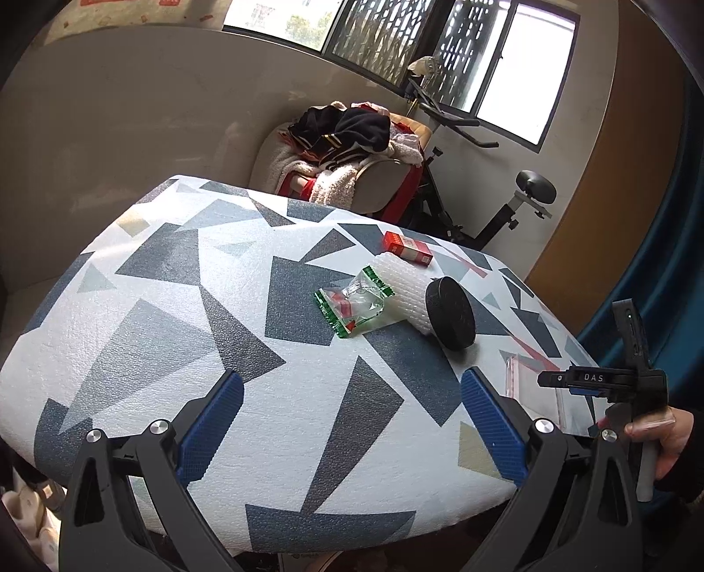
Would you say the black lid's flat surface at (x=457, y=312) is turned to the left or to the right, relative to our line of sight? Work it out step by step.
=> Normal (right, down, forward): x=0.65, y=-0.38, z=-0.66
Result: to the right
